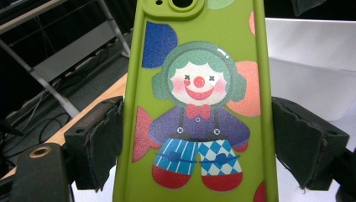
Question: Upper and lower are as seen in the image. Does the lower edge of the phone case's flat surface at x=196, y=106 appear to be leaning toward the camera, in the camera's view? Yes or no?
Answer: yes

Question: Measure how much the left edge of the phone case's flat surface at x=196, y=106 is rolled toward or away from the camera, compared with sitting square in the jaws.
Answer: away from the camera by 2°

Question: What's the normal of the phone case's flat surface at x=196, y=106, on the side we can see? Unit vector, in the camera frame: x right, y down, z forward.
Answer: [-0.04, -0.24, -0.97]

